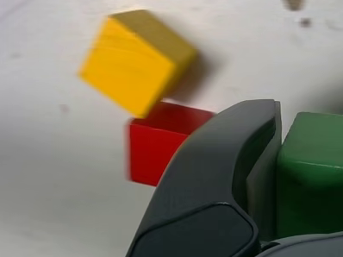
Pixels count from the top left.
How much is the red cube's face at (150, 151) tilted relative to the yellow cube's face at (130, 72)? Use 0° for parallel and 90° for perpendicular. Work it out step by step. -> Normal (right, down, forward): [-0.38, 0.35, -0.86]
Other normal: [-0.34, 0.34, -0.88]
Result: 3 degrees.
